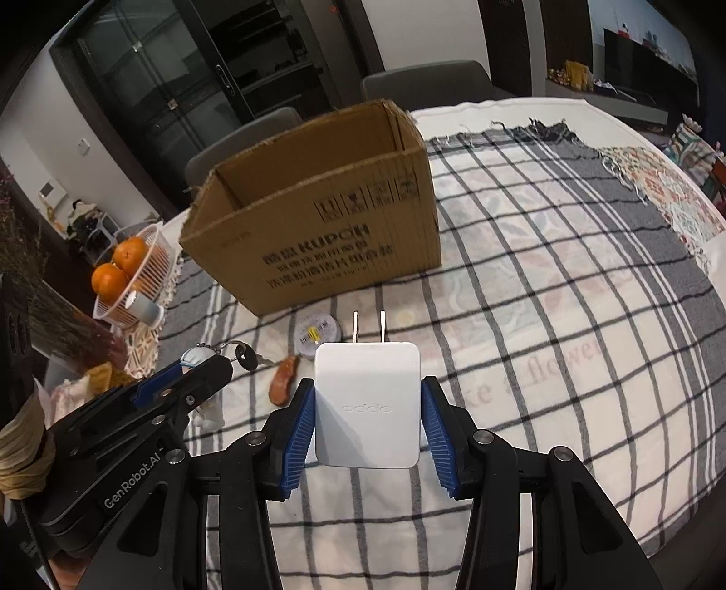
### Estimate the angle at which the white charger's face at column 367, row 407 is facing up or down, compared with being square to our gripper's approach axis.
22° up

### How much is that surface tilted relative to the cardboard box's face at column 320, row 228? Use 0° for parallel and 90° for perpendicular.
68°

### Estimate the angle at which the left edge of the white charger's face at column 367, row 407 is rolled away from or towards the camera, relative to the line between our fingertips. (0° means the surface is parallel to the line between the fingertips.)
6° away from the camera

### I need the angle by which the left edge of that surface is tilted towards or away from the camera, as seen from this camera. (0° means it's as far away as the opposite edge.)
5° away from the camera

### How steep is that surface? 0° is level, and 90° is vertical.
25°

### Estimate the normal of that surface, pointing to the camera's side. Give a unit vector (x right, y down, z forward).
x=-0.11, y=-0.19, z=-0.98

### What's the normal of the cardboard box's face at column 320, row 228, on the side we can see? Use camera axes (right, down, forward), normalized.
x=0.12, y=0.82, z=-0.56

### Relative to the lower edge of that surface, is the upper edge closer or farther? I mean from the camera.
closer

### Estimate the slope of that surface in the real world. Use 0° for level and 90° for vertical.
88°

